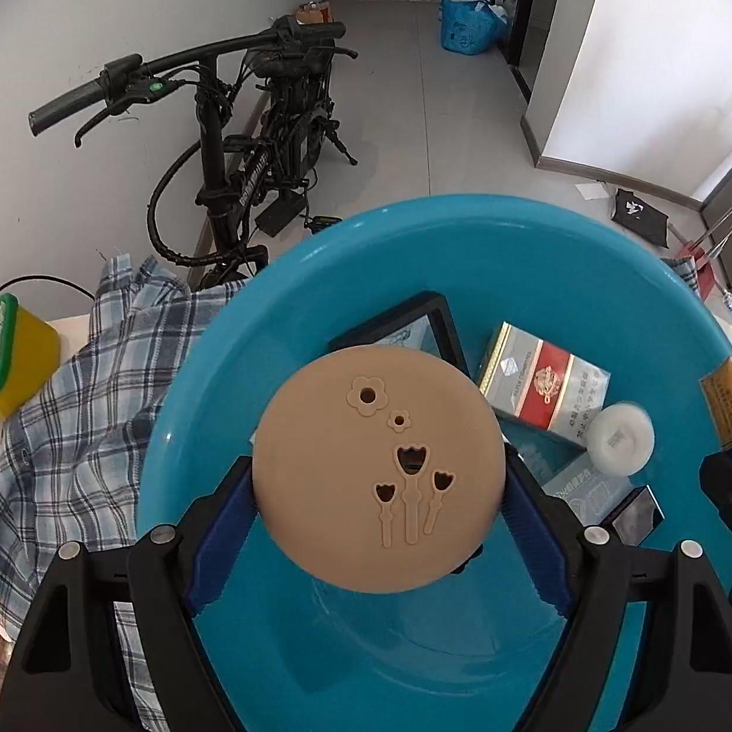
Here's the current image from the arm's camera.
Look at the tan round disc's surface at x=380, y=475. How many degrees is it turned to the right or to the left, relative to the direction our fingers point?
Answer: 1 degree left
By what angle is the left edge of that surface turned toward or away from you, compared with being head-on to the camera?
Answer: 0 degrees
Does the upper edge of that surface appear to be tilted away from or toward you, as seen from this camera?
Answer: away
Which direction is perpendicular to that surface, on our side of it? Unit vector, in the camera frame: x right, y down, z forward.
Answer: [-0.03, -0.45, -0.89]
